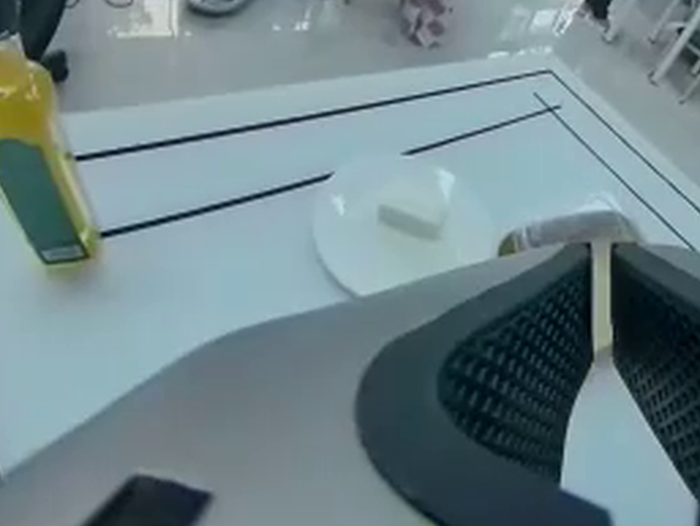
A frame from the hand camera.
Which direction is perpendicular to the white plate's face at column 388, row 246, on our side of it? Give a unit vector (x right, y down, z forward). (0.12, -0.42, -0.90)
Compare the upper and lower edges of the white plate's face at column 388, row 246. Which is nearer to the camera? Lower.
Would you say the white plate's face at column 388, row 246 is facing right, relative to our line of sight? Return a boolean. True
